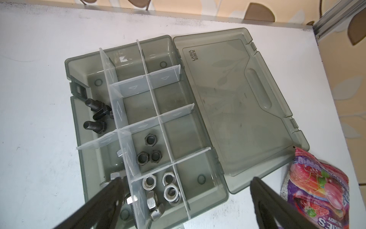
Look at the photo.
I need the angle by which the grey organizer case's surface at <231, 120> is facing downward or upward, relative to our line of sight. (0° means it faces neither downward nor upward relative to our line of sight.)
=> 12° upward
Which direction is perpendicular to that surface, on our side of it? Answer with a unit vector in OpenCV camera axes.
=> x=0.06, y=-0.23, z=-0.97
